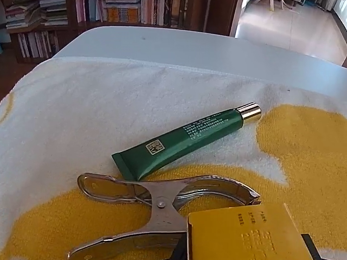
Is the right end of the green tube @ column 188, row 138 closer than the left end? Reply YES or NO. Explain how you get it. Ends: right column 259, row 107; left column 119, row 174
Axis, left to right (right, down, forward): [0.85, -0.37, 0.38]
Result: NO
